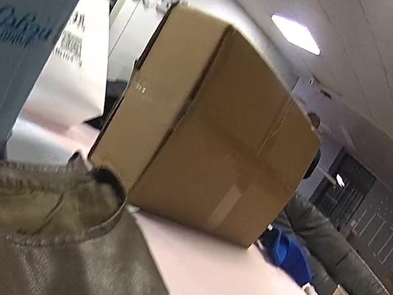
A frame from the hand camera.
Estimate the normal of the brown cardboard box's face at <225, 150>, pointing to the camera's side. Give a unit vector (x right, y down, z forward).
x=0.58, y=0.48, z=-0.66

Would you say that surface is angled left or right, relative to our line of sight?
right

